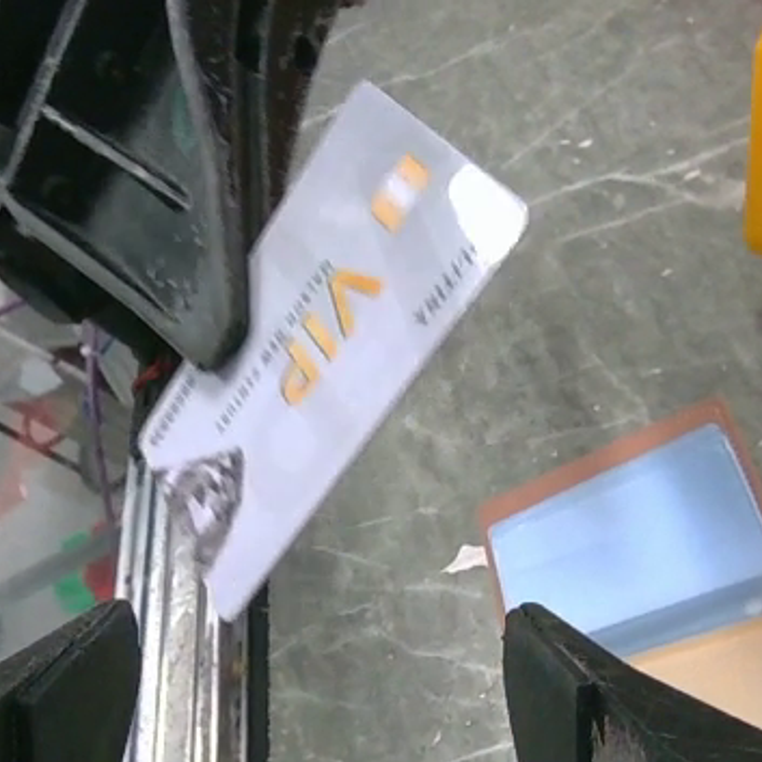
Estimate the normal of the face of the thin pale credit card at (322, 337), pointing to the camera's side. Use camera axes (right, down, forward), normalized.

[-0.66, -0.27, -0.70]

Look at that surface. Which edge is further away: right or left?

the left edge

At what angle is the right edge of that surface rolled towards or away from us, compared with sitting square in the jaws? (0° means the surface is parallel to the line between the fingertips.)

43 degrees towards us

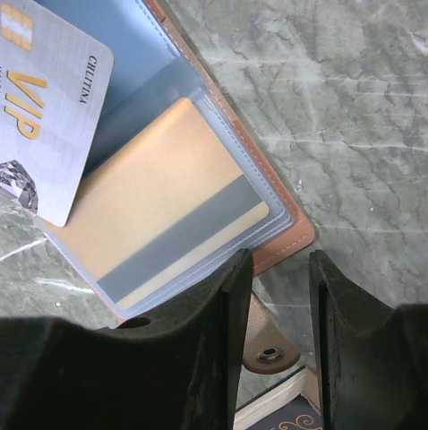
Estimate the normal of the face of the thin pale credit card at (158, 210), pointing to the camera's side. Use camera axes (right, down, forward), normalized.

[-0.29, 0.32, -0.90]

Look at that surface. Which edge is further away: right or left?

the left edge

